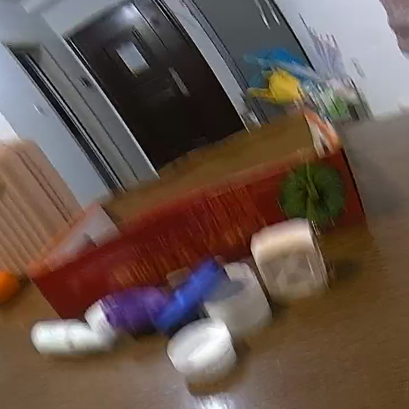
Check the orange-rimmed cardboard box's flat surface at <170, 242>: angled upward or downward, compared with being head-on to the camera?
down

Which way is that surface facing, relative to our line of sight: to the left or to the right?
left

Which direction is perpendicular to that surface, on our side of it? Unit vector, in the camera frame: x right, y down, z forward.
x=-0.09, y=0.36, z=-0.93

